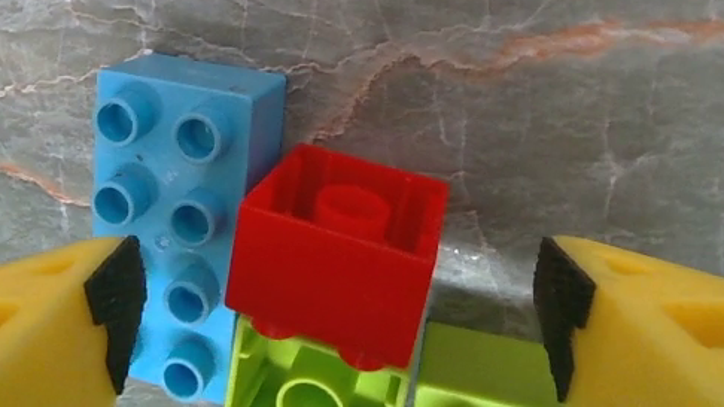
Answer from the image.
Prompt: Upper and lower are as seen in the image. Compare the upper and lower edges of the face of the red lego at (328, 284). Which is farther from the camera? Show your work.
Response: Normal (right, down, forward): [-0.23, 0.38, -0.90]
Result: The lower edge.

